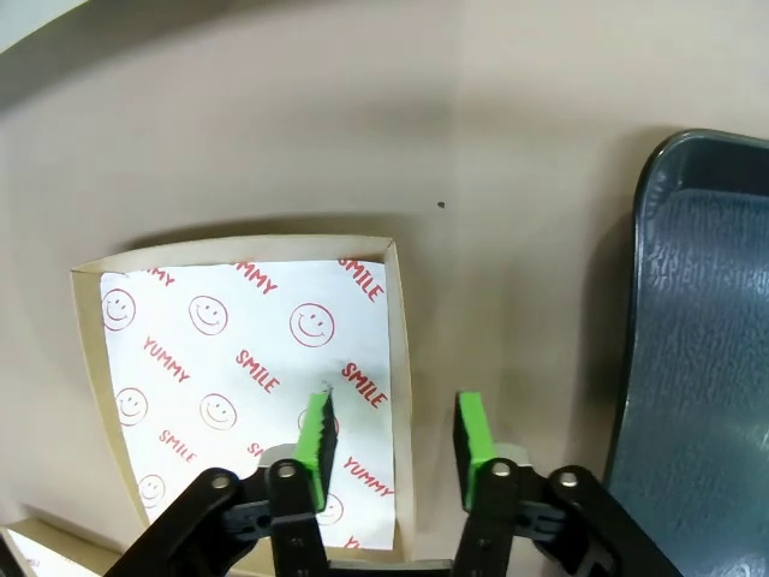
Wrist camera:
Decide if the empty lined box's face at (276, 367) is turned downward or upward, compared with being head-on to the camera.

Down

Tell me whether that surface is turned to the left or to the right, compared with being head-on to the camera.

Left

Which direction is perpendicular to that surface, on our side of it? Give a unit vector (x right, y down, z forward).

x=-0.11, y=0.19, z=-0.98

